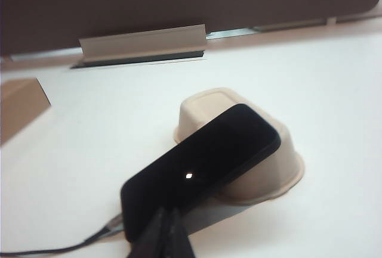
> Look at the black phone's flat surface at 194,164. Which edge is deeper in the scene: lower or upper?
upper
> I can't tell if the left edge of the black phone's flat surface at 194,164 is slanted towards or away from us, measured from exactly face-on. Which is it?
away
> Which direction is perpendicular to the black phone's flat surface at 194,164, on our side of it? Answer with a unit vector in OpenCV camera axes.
(-0.45, -0.64, -0.63)
